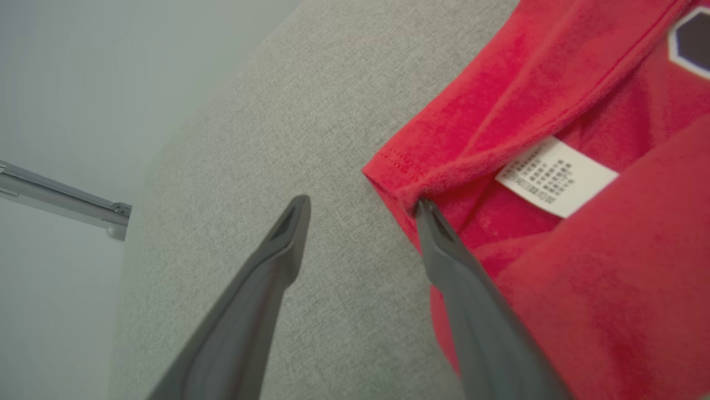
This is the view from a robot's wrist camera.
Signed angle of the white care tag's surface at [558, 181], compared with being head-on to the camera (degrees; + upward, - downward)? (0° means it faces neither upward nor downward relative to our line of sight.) 26
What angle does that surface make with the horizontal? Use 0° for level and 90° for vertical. 3°
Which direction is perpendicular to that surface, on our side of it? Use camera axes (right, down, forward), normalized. x=-0.50, y=-0.39, z=-0.77
